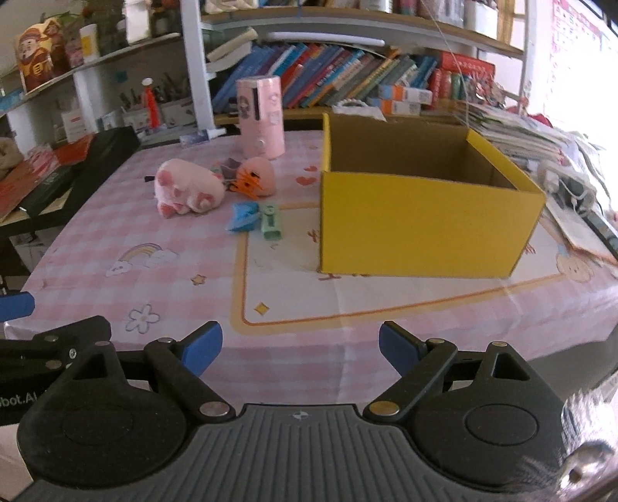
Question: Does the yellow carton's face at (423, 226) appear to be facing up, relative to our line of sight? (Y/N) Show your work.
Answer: Normal (right, down, forward): [-0.05, 0.67, -0.74]
Result: N

